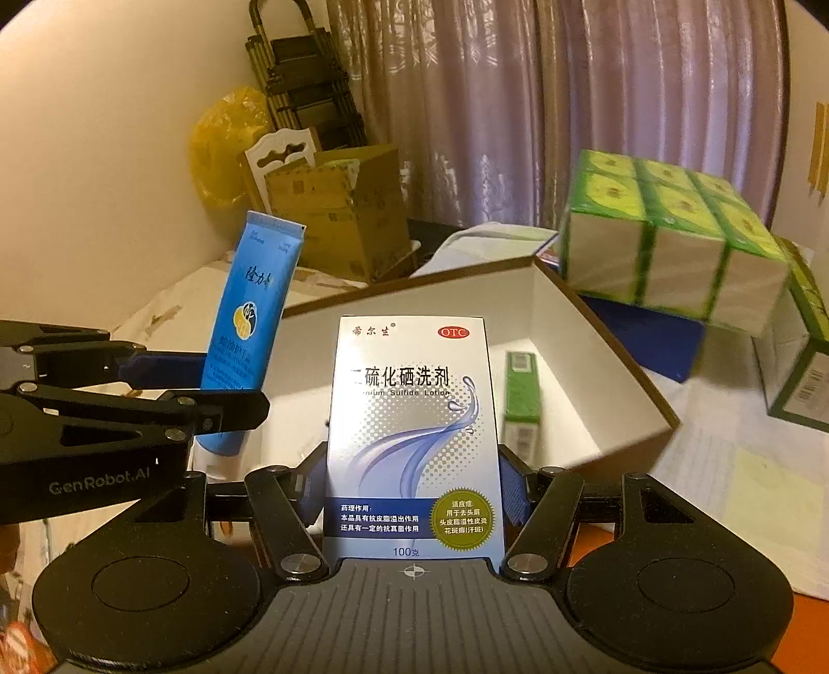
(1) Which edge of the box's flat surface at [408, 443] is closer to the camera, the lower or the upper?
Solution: Lower
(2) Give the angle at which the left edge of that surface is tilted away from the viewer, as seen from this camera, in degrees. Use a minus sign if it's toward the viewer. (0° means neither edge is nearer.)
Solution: 1
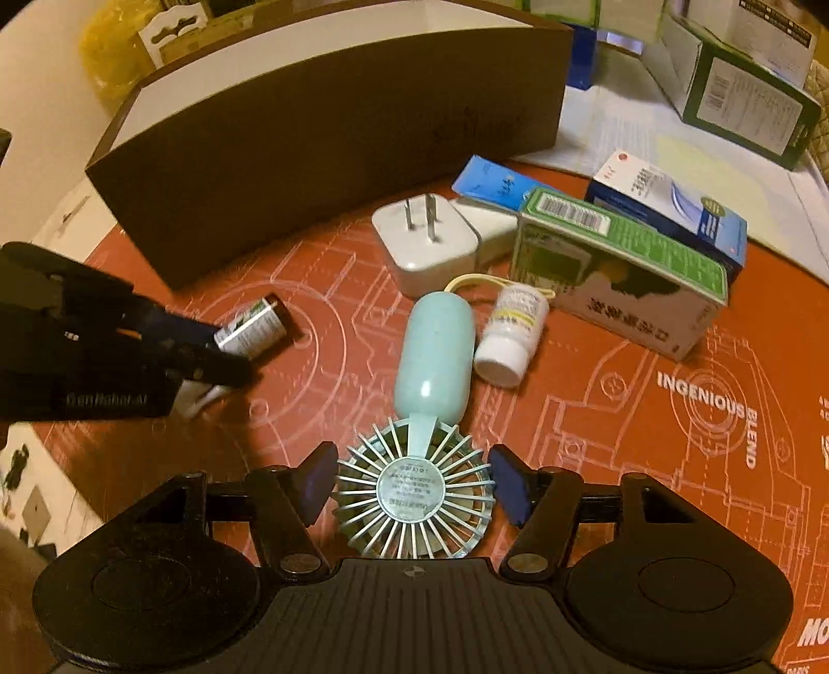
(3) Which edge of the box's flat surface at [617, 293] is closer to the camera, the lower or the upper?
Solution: Upper
